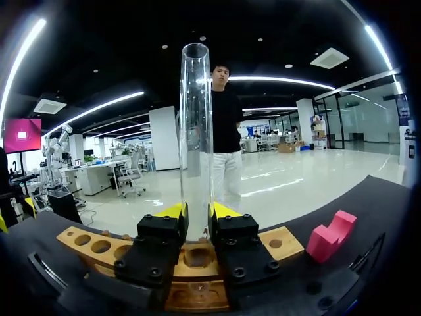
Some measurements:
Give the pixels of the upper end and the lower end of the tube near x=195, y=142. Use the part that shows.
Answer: x=196, y=43 and x=197, y=241
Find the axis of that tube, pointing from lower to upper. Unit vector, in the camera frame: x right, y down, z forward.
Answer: x=0.00, y=-1.00, z=-0.09
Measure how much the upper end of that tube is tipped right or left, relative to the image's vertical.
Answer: 0 degrees.
